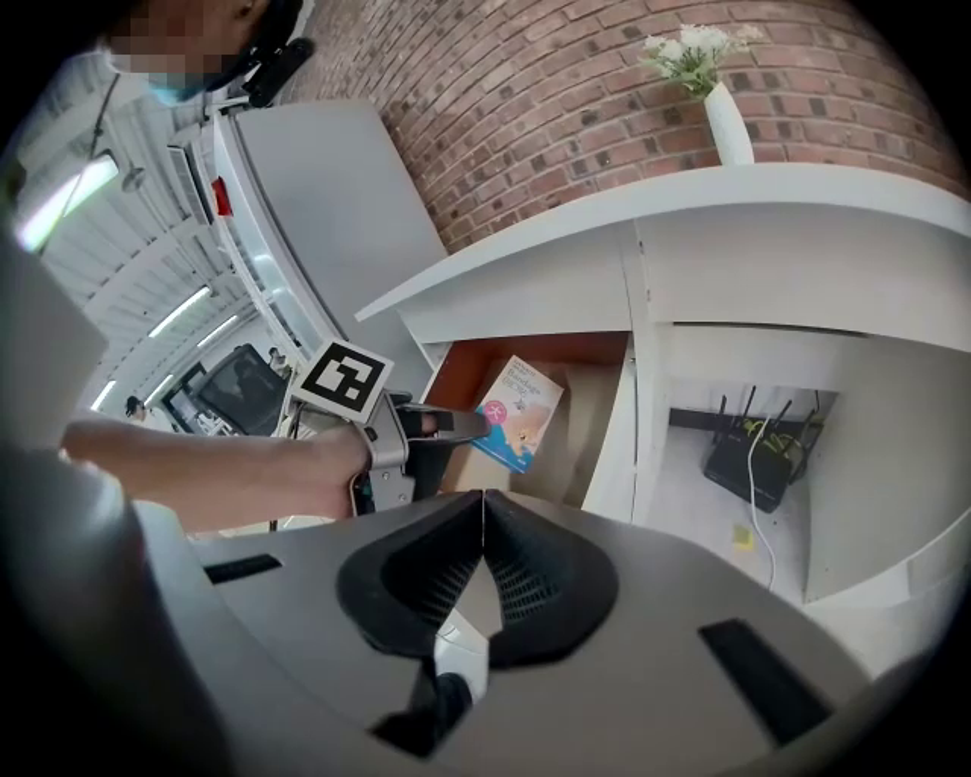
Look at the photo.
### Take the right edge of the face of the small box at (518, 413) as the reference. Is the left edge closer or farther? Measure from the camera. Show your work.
Normal (right, down, forward): (0.26, -0.30, -0.92)
Result: closer

